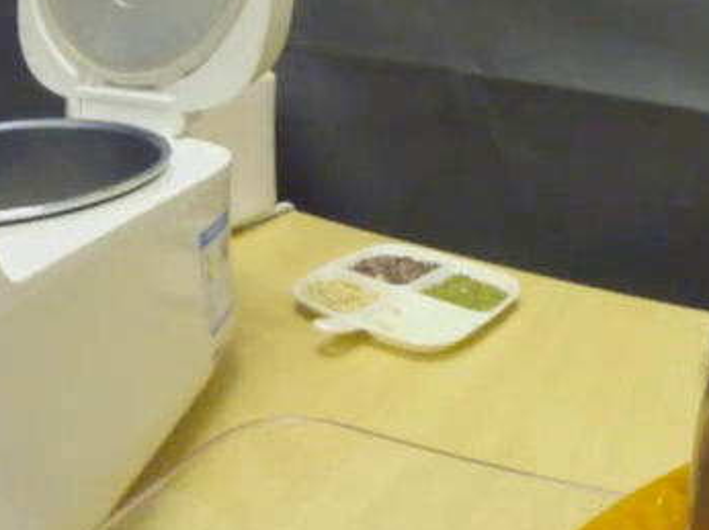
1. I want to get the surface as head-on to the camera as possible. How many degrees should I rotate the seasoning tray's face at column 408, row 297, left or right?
turn it left by 4 deg
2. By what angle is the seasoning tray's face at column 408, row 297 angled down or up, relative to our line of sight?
up by 64 deg
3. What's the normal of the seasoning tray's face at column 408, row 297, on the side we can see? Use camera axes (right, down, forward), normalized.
x=0.02, y=-0.92, z=-0.39
